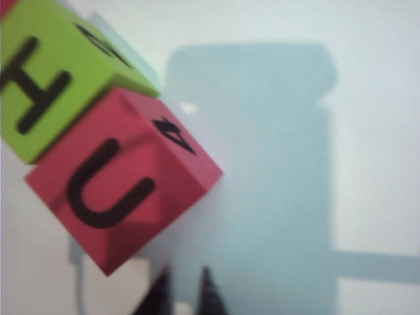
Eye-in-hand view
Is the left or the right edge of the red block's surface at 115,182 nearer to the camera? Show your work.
Normal (right, down, forward): x=-0.18, y=0.03, z=-0.98
Result: right

